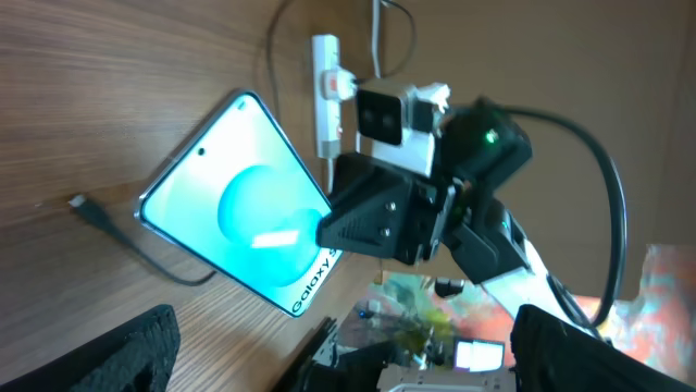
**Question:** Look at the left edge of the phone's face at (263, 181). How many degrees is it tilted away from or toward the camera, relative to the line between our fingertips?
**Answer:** toward the camera by 50 degrees

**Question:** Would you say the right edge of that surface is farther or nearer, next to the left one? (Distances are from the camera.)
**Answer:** farther

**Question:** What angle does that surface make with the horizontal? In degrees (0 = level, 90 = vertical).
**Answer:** 19 degrees

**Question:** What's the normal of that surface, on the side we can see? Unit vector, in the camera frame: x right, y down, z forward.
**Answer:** (0.76, 0.26, -0.59)

